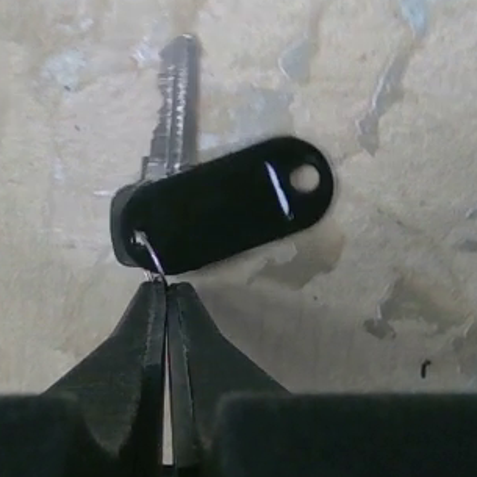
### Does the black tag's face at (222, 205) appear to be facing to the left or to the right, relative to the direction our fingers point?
To the left

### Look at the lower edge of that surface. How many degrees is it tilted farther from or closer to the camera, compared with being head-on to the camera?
13° farther from the camera

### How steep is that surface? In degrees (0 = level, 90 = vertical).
5°

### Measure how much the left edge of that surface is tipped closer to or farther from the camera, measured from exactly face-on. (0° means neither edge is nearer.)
7° farther from the camera

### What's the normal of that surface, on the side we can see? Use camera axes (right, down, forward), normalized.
[-0.10, 0.26, -0.96]

